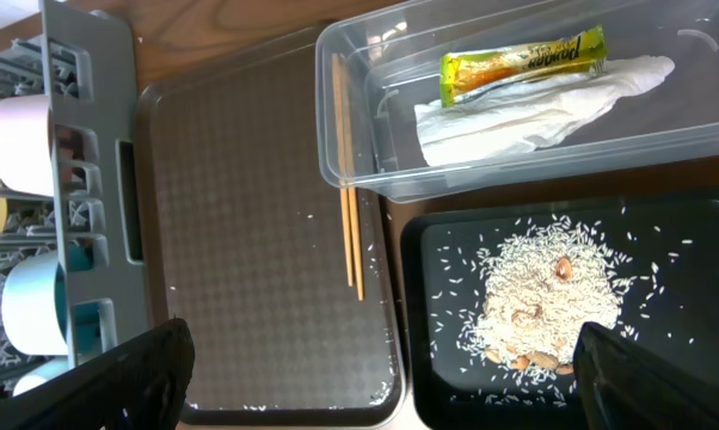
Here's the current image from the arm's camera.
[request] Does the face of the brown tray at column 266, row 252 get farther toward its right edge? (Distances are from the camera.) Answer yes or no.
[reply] No.
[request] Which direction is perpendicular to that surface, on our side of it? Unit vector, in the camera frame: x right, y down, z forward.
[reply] (-0.35, -0.03, -0.94)
